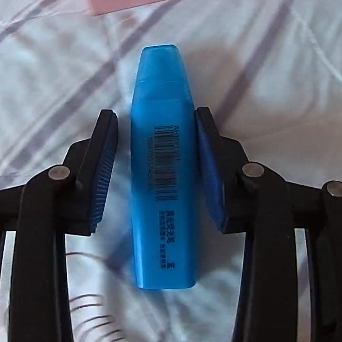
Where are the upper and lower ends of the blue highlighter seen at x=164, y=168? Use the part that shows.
x=161, y=45 and x=165, y=289
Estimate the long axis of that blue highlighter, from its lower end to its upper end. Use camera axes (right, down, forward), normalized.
(-0.03, -1.00, 0.05)
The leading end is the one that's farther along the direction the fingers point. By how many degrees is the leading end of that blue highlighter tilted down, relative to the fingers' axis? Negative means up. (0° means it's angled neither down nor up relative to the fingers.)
-46
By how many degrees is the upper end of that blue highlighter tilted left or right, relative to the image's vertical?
1 degree left
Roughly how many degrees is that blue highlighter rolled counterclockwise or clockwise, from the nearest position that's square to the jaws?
0 degrees
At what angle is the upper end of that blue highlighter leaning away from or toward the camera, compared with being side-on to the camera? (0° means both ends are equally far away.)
4 degrees away from the camera
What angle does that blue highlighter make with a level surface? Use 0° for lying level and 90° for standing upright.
10 degrees
